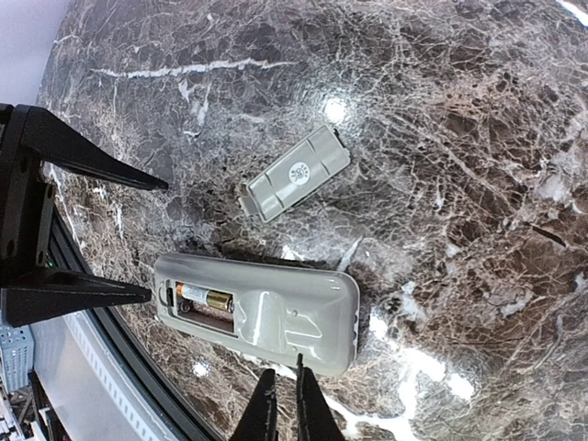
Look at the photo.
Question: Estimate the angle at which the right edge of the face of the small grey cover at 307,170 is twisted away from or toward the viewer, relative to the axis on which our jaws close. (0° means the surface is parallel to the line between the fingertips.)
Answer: 31 degrees toward the viewer

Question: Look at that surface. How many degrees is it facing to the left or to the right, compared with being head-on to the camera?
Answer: 28 degrees to the left

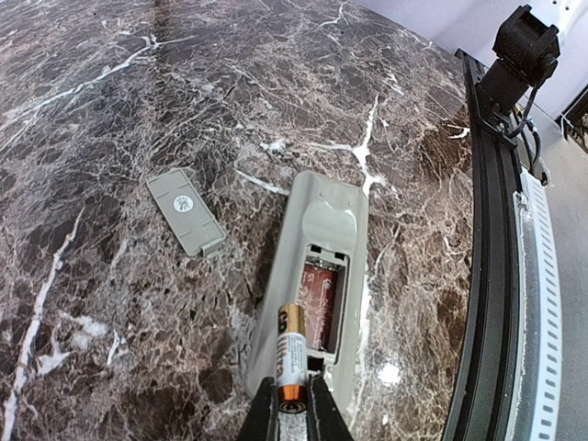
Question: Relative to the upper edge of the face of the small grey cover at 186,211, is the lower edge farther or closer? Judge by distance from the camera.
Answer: closer

